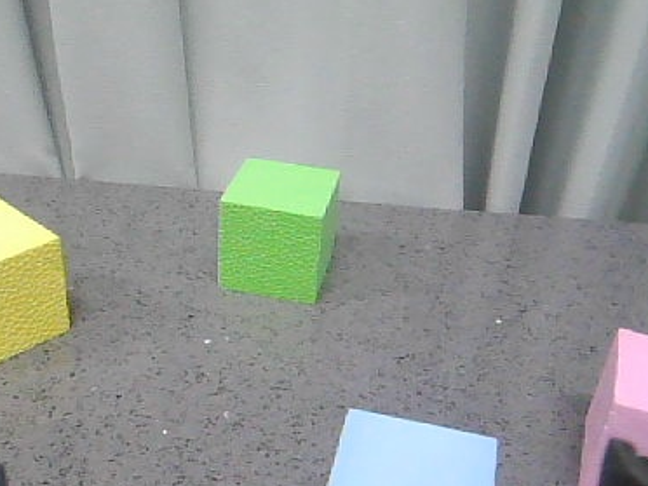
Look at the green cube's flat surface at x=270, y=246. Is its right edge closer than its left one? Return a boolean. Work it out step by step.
Normal (right, down, forward): [-0.19, 0.50, -0.85]
Result: true
